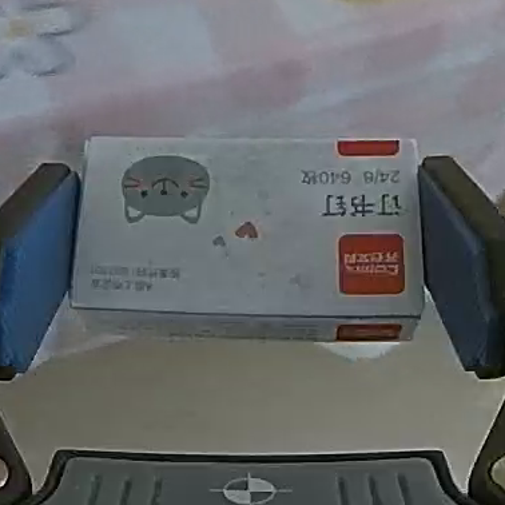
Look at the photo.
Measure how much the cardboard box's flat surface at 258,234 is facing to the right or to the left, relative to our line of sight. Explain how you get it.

Normal (right, down, forward): [-0.04, -0.36, -0.93]
Result: 2 degrees left.

